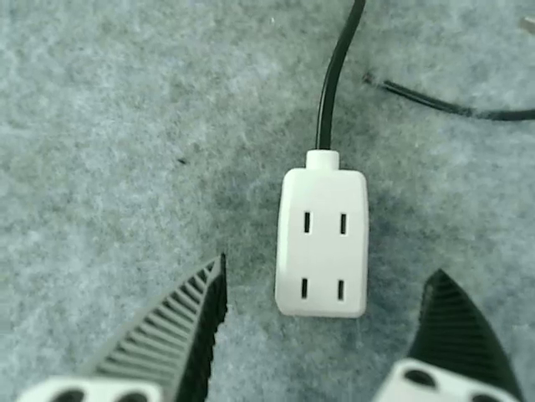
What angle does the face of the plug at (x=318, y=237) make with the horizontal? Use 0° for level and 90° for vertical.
10 deg
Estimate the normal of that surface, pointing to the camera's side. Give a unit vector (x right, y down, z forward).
x=-0.09, y=-0.19, z=-0.98
